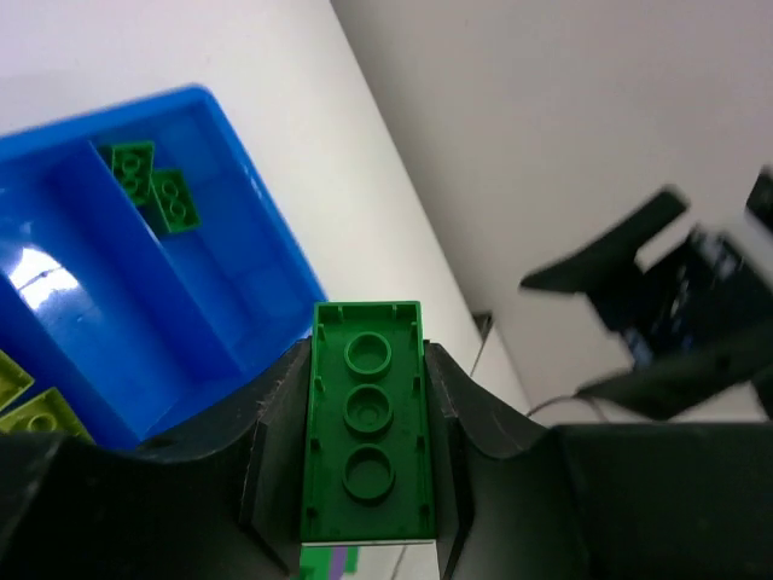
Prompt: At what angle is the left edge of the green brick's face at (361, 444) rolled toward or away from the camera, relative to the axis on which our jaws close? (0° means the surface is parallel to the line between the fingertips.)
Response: 2 degrees away

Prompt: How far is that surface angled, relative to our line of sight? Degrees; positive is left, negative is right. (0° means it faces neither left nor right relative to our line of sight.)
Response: 6

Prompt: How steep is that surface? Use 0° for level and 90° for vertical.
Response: 59 degrees

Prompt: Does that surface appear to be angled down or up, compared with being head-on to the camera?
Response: up

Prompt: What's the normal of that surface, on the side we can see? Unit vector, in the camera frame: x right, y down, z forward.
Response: x=-0.05, y=-0.59, z=-0.80

